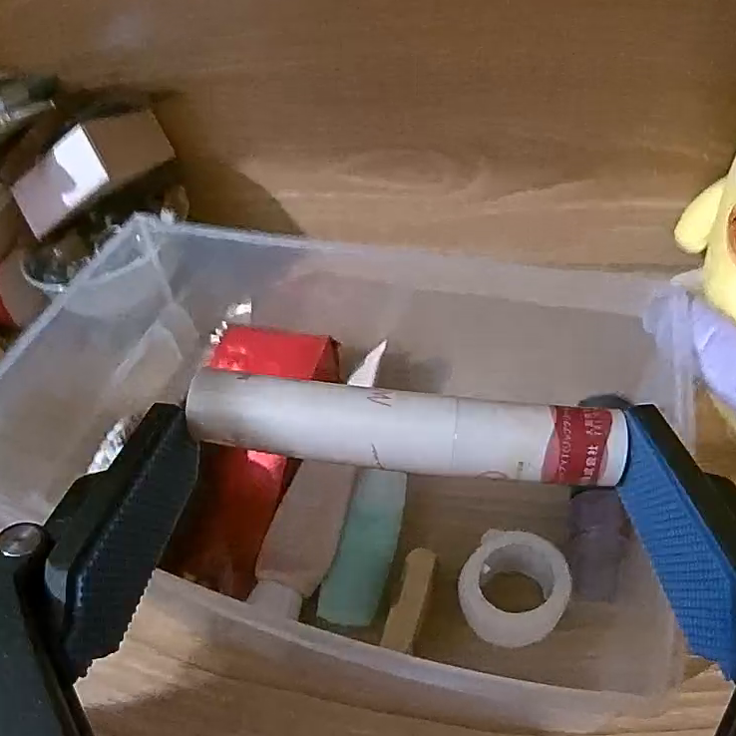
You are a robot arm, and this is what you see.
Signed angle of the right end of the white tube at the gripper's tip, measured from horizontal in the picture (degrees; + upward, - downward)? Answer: -7
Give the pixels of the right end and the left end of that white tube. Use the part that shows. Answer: (626, 455) and (187, 397)
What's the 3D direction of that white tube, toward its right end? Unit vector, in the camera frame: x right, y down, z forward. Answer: x=0.99, y=0.14, z=-0.09
